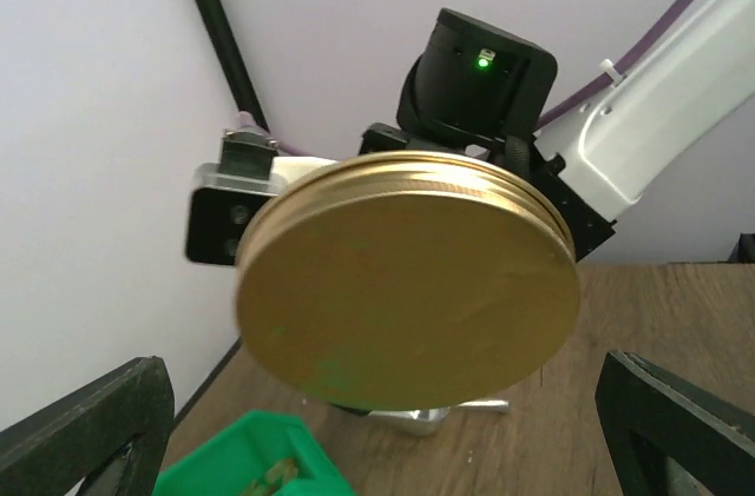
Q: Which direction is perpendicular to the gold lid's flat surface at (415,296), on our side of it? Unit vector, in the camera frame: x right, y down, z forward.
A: [0.03, 0.62, -0.78]
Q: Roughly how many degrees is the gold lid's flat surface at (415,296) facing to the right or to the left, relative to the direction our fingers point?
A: Right by 2 degrees
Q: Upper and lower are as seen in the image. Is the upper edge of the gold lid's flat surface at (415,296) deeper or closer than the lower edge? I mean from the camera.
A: Closer
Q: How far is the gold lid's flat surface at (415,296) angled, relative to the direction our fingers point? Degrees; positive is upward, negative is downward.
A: -10
